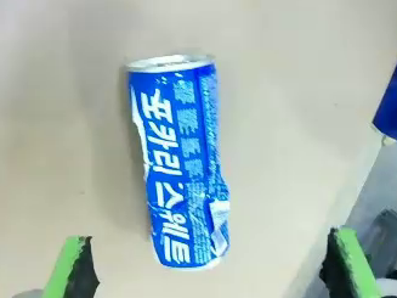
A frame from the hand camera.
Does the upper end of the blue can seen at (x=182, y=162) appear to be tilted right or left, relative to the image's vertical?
left

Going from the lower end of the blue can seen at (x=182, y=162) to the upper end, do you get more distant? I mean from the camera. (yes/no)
no

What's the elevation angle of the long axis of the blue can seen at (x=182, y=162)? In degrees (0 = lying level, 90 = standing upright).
1 degree

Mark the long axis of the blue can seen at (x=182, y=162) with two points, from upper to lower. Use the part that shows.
(x=167, y=56) and (x=197, y=269)

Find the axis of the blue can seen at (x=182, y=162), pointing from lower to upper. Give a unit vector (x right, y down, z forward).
[-0.11, -0.92, -0.38]

